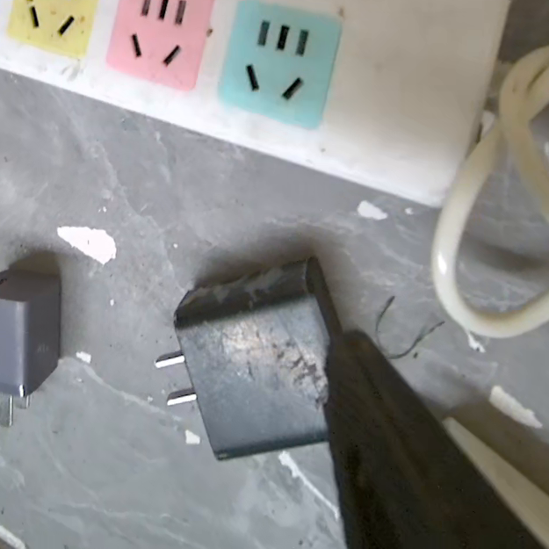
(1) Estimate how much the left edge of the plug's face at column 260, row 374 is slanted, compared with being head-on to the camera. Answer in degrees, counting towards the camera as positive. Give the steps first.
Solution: Normal (right, down, forward): x=-0.13, y=0.35, z=-0.93
Result: -10
